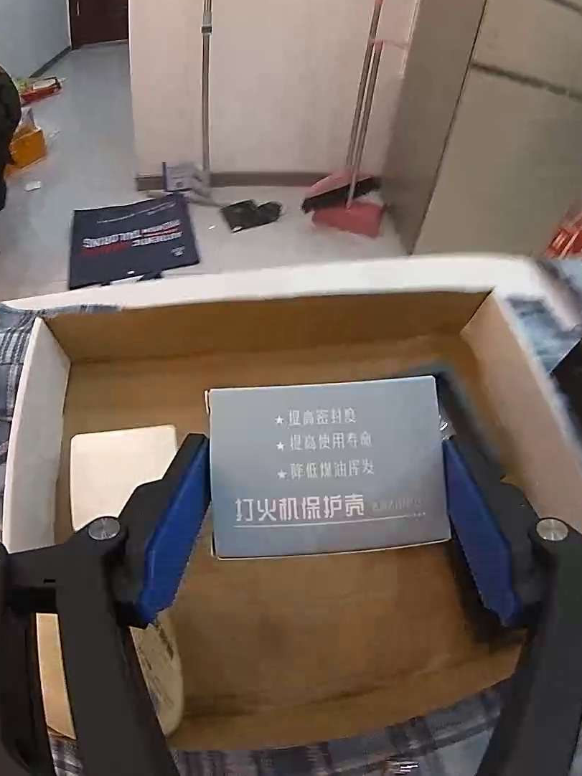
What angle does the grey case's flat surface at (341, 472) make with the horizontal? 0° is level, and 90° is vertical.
16 degrees

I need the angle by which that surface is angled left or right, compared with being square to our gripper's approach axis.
5 degrees right

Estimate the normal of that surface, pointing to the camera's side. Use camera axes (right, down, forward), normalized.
(0.00, -0.25, -0.97)

